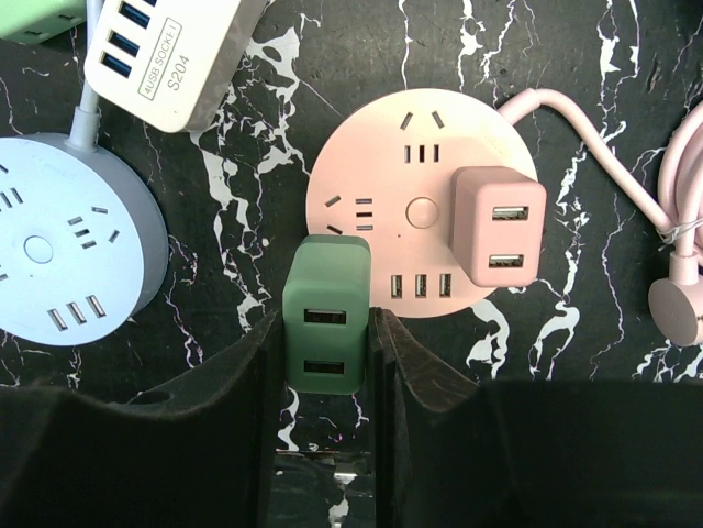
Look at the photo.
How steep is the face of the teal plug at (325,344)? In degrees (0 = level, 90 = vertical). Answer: 4 degrees.
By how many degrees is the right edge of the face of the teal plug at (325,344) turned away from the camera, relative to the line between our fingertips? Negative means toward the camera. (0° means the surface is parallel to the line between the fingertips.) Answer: -5
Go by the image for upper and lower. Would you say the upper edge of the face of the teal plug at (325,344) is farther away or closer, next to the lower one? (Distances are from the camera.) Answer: Closer.
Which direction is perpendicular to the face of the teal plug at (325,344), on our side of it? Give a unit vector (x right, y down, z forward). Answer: [-0.07, 0.40, -0.92]
